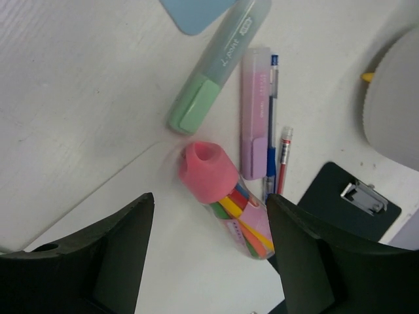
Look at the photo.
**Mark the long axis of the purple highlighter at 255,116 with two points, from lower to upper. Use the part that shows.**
252,179 and 258,47

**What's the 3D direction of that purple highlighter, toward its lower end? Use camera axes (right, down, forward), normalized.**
[0.02, 0.93, 0.37]

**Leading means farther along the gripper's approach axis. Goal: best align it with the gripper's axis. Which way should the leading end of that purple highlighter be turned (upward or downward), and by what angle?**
turn it downward by 64 degrees

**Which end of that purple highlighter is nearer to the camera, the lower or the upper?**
the upper end

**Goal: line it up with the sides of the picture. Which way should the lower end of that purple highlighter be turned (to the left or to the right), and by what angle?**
turn it to the right by 2 degrees

